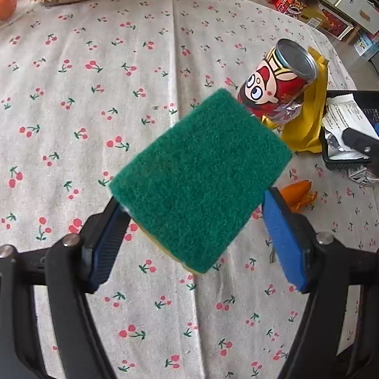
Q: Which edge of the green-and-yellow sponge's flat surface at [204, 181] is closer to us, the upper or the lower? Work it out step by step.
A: Normal (right, down, forward): [0.26, -0.25, -0.93]
Result: lower
